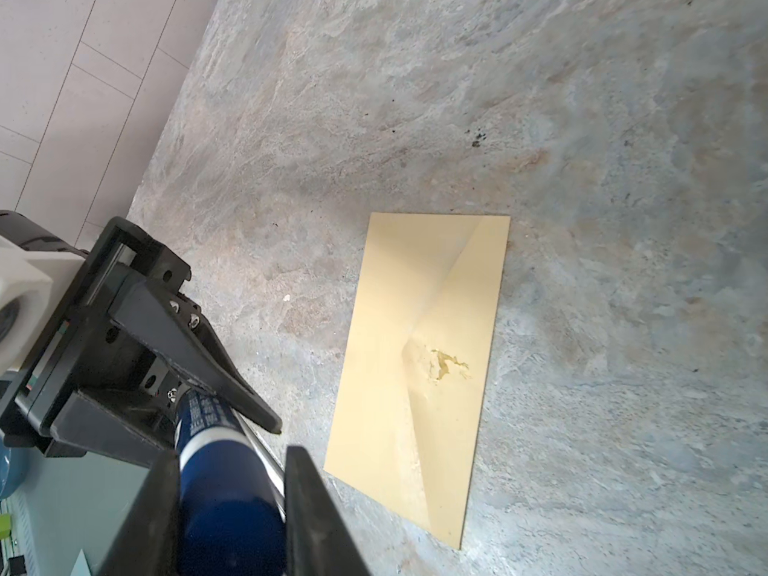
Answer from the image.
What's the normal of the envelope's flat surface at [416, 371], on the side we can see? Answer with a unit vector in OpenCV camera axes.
x=-0.44, y=-0.17, z=-0.88

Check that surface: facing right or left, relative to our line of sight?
left

